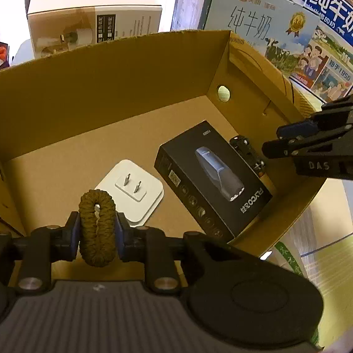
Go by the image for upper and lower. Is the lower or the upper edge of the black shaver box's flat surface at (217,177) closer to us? lower
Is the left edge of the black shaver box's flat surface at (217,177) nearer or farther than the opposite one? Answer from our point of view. nearer
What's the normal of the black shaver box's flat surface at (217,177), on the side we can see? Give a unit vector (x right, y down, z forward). x=0.27, y=-0.46, z=-0.85
